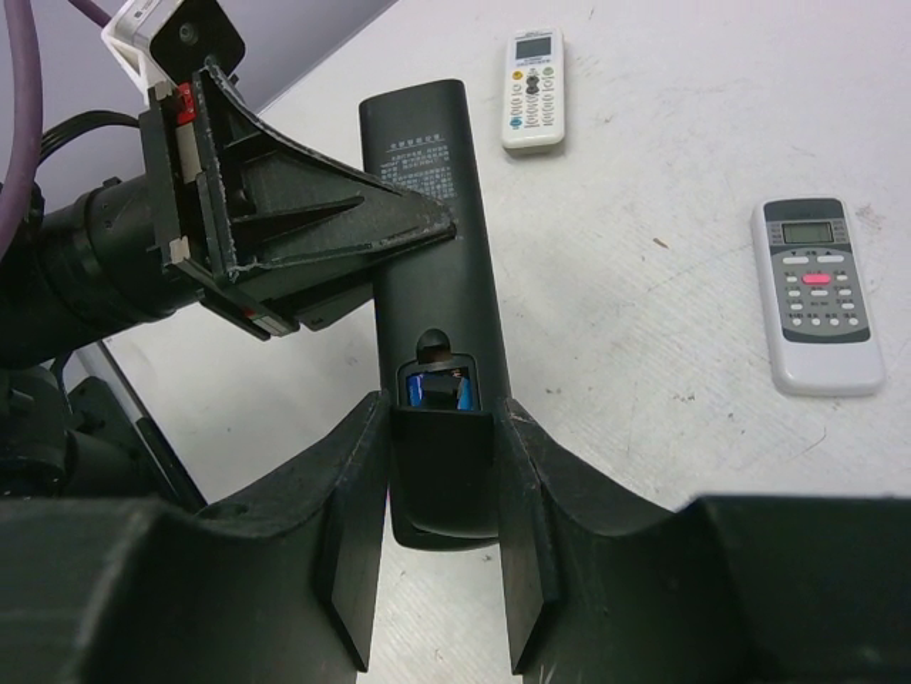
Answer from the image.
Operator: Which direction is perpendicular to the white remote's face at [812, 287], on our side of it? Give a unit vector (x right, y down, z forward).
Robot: (-0.24, -0.43, -0.87)
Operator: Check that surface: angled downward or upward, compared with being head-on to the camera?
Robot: upward
